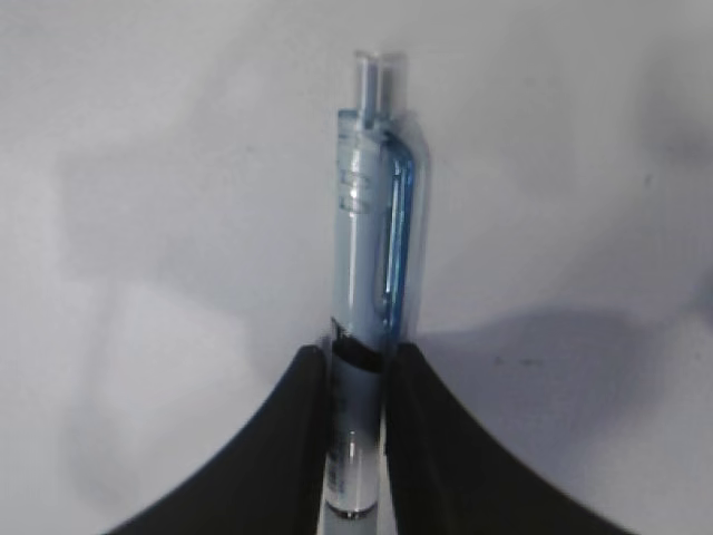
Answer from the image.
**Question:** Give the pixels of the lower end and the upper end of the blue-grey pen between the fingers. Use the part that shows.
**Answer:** (355, 518) and (376, 53)

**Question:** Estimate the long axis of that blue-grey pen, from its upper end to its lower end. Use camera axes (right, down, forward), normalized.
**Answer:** [-0.04, 0.98, 0.20]

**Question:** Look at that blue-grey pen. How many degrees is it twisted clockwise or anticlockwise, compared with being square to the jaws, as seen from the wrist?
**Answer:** clockwise by 2°

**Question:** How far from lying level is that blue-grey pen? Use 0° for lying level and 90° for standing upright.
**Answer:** 1°

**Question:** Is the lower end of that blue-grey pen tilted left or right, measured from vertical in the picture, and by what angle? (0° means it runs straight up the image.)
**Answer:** left by 3°

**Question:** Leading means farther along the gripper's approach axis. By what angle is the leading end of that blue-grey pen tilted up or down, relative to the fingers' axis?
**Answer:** up by 75°

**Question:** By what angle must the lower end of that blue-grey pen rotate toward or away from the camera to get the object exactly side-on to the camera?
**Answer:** turn it toward the camera by 15°

